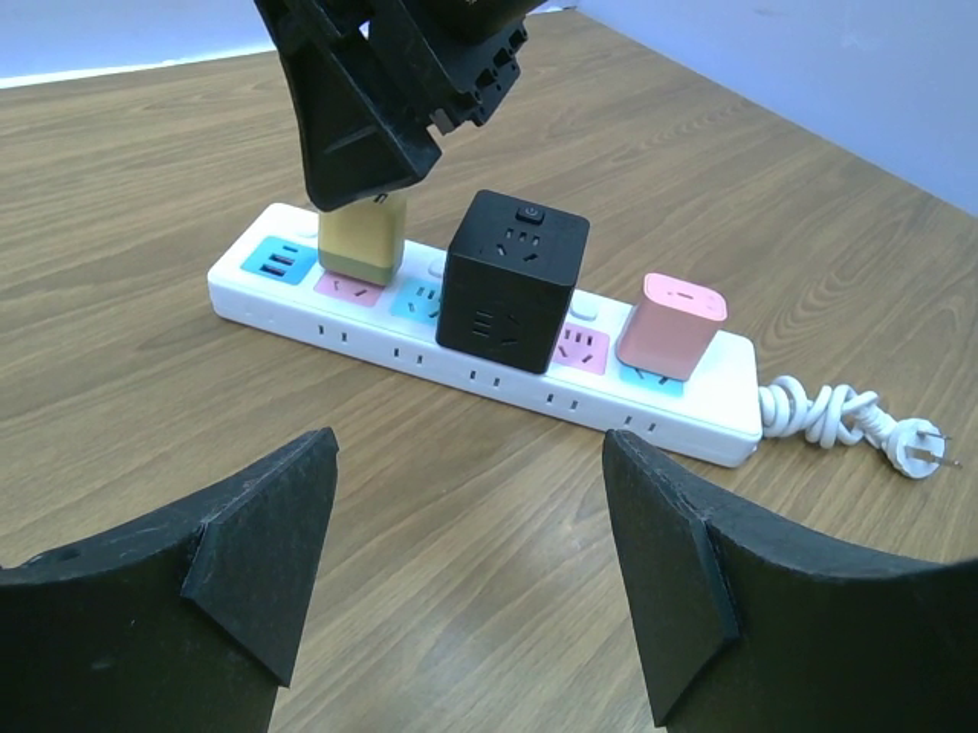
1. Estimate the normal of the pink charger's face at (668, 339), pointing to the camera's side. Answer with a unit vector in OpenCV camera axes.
x=-0.24, y=0.66, z=-0.72
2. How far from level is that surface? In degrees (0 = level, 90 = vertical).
87°.
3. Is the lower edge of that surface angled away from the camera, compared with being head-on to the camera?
Yep.
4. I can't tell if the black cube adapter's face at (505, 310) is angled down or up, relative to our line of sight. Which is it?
Down.
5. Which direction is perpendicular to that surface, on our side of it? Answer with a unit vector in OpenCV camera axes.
x=-0.22, y=0.69, z=-0.69
